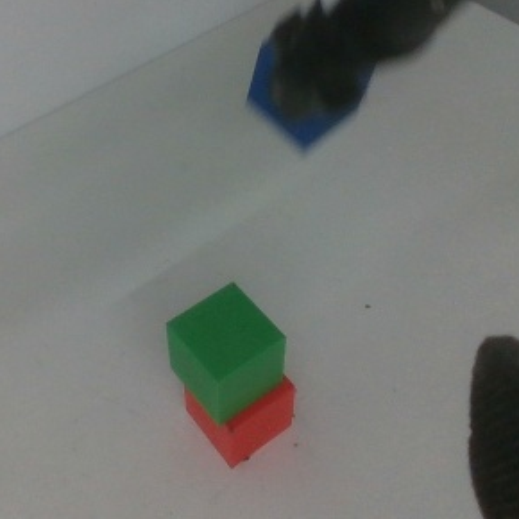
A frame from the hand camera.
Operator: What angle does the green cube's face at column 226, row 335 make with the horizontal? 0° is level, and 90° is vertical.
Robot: 5°.
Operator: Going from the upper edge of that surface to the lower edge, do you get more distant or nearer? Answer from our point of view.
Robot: Nearer.
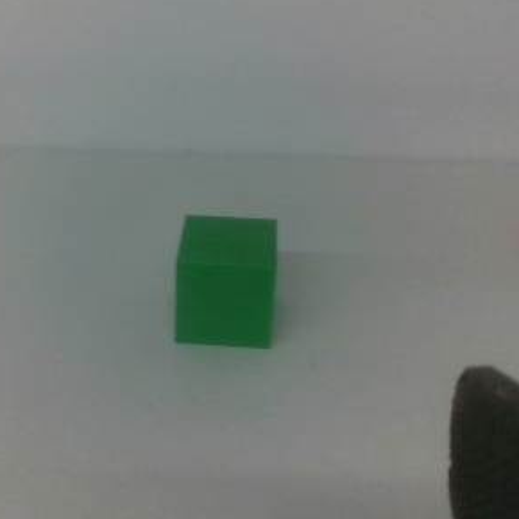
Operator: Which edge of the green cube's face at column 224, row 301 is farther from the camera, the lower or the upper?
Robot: The lower edge.
